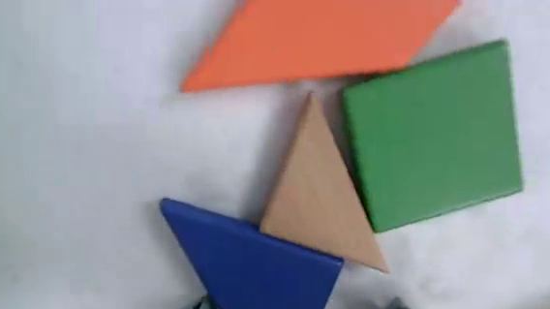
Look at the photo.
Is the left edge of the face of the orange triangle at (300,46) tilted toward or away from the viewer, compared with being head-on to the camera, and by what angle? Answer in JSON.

{"direction": "toward", "degrees": 6}

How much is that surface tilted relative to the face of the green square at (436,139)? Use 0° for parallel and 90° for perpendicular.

2°

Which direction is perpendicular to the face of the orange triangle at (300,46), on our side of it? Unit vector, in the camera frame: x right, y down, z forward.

[0.06, 0.27, -0.96]

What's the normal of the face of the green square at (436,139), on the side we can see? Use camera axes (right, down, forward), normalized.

[0.06, 0.23, -0.97]

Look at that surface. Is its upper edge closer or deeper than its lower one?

closer

